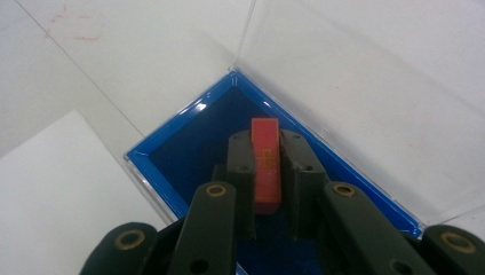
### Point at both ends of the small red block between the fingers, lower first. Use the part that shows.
column 269, row 213 and column 264, row 117

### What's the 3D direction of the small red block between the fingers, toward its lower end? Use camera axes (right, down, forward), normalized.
[0.01, 0.89, -0.46]

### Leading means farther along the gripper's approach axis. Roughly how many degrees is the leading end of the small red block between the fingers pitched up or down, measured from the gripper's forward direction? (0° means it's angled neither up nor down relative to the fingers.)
up by 45°

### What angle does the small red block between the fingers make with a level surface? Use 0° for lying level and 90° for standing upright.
4°

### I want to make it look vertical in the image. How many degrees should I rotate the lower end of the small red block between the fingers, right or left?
turn it left by 3°

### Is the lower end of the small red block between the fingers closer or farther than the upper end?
closer

